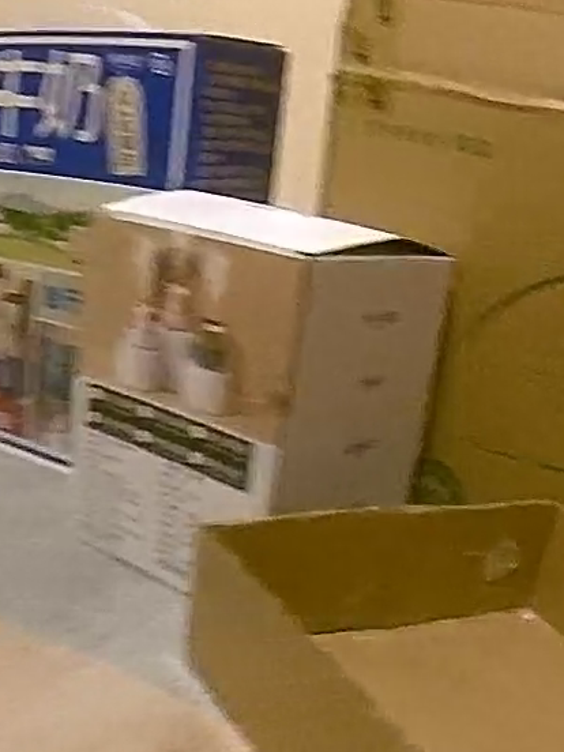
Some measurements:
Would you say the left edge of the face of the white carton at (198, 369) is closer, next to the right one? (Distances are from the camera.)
no

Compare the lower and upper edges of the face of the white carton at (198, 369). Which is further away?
lower

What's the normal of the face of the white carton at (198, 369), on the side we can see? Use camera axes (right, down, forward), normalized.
[-0.59, 0.12, -0.80]

